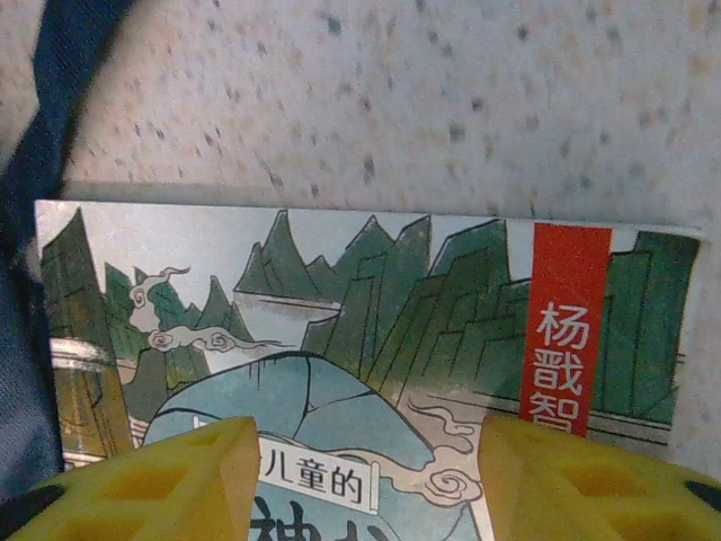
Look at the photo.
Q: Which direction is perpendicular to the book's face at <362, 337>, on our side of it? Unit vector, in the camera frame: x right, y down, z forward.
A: [-0.38, 0.15, -0.91]
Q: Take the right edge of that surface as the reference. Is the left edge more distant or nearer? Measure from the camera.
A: More distant.
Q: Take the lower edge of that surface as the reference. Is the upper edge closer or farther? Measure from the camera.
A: Closer.
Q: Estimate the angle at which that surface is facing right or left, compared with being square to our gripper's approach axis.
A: Left by 22°.
